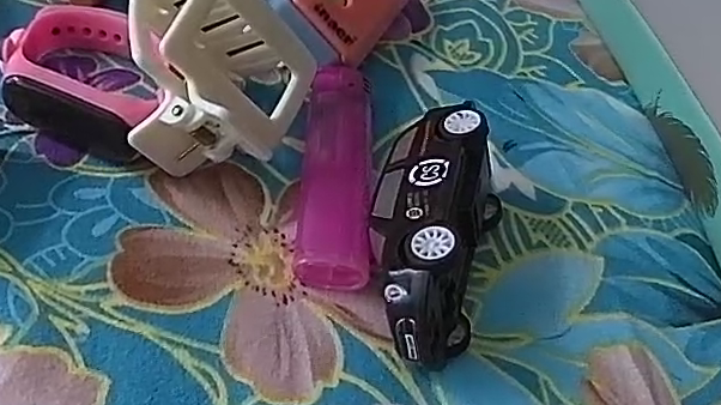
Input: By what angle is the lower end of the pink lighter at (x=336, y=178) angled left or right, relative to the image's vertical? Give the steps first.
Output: Ends: lower (x=328, y=290); upper (x=340, y=65)
Result: left by 3°
